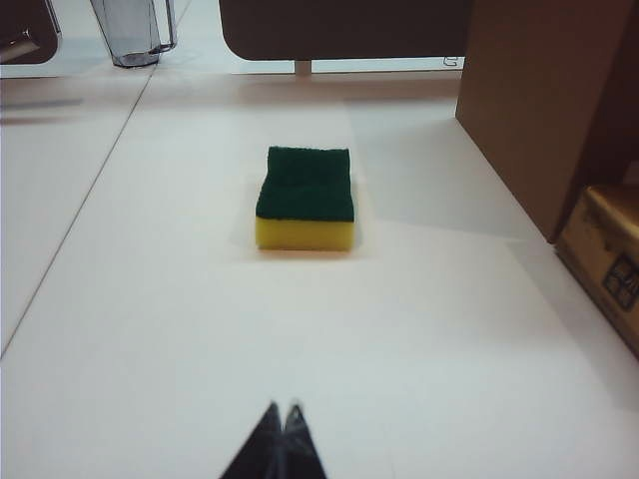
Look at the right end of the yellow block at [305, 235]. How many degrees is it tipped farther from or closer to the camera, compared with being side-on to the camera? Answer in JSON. {"direction": "closer", "degrees": 4}
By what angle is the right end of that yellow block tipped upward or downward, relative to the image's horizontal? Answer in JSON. {"direction": "down", "degrees": 2}
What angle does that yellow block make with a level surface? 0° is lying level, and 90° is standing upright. 0 degrees
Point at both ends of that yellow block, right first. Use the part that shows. [353, 236] and [255, 233]
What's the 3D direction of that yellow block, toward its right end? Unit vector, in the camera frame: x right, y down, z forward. (1.00, 0.03, -0.03)
